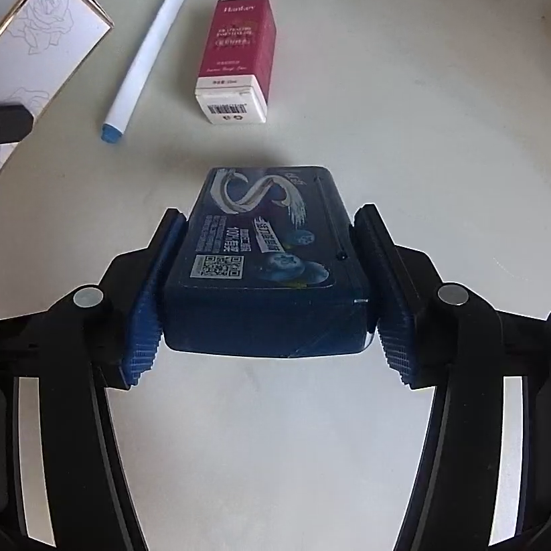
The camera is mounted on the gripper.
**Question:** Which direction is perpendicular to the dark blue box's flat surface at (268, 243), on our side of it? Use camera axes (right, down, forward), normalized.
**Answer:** x=0.01, y=-0.79, z=-0.61

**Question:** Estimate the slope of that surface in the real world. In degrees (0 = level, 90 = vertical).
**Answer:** 43°

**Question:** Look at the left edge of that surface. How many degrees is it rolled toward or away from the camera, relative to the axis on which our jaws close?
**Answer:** 0°

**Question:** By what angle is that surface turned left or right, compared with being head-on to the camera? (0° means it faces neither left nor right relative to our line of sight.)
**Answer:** 0°

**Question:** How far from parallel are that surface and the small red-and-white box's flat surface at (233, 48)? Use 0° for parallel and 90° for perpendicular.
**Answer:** 43°

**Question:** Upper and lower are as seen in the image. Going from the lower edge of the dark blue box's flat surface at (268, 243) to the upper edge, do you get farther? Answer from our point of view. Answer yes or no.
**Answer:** Yes

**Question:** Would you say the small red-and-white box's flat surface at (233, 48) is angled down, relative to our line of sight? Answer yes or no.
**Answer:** No

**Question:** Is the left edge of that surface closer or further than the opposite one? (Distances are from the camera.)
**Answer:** Further

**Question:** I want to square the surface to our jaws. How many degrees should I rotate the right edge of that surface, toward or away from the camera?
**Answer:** Turn it 10° away from the camera

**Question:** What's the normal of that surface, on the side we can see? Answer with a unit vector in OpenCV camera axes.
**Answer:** x=-0.16, y=-0.18, z=-0.97

